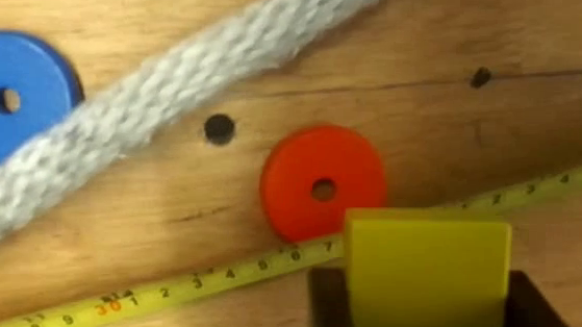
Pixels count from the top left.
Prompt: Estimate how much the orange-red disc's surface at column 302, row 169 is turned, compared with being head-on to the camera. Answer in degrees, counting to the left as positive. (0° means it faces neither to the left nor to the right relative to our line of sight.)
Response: -4

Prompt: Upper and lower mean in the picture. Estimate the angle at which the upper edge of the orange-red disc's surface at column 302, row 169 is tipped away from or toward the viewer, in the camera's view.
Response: 11° toward the viewer.

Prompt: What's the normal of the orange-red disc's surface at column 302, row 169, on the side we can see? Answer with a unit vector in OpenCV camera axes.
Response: x=0.05, y=0.18, z=-0.98

